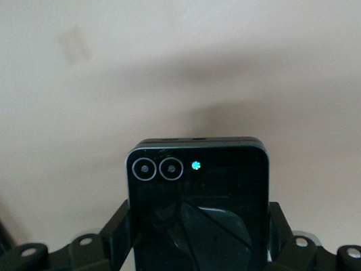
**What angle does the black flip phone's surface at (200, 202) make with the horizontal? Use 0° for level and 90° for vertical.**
10°.

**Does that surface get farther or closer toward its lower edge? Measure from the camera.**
Farther.

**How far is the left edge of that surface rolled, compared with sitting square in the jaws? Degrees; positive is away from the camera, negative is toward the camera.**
-2

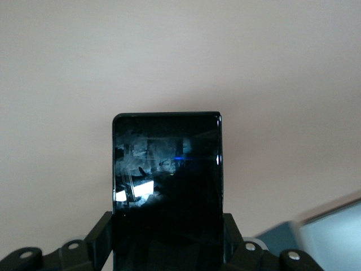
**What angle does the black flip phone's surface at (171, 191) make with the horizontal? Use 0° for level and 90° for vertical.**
18°.

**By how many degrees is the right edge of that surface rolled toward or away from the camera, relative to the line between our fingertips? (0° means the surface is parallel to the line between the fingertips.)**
3° toward.

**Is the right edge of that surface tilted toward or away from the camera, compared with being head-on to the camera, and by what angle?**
6° toward.

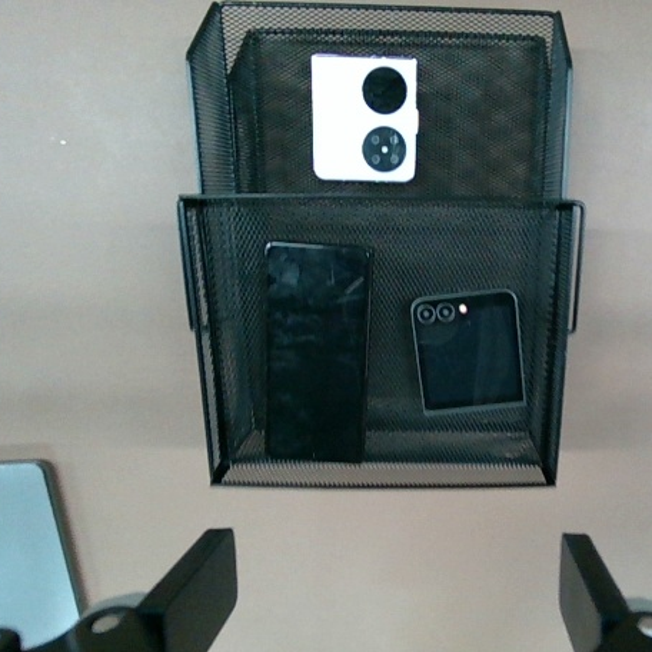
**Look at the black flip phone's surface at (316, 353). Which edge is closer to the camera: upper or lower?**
Upper.

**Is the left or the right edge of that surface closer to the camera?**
Right.

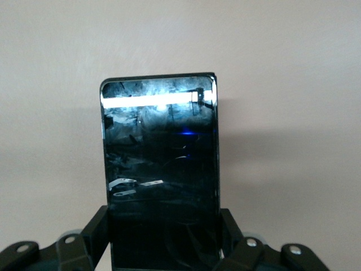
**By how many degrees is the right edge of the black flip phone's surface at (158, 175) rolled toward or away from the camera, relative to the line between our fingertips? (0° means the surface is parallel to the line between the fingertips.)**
5° toward.

